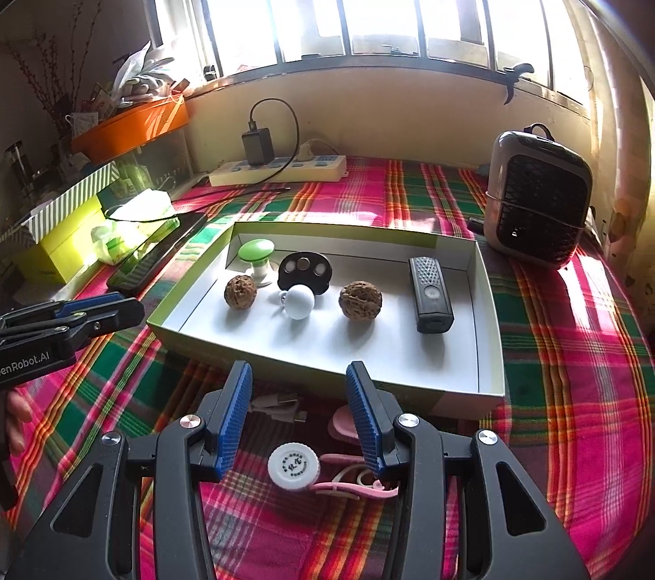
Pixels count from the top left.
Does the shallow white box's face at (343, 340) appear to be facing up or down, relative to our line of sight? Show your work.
Normal (right, down, forward): x=-0.08, y=-0.71, z=-0.70
Result: Up.
